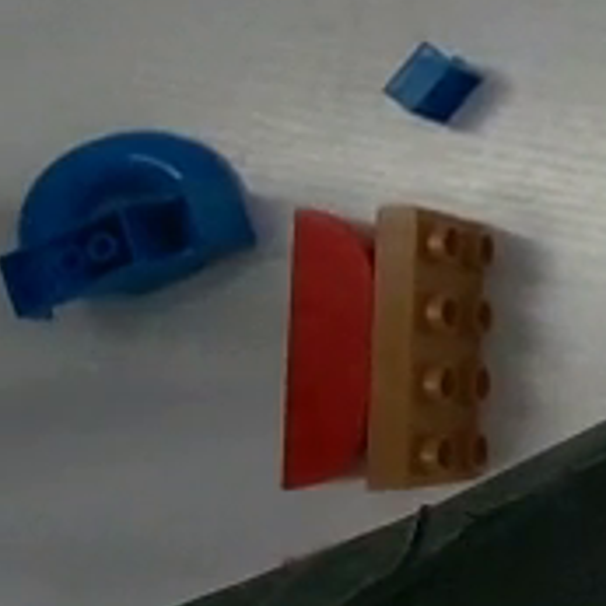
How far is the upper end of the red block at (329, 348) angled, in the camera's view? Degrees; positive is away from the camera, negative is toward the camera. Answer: 1
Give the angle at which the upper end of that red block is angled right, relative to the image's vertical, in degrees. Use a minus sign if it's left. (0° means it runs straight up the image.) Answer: 3
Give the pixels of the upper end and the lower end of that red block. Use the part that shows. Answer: (336, 212) and (323, 487)
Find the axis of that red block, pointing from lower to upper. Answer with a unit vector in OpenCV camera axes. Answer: (0.04, -1.00, 0.05)
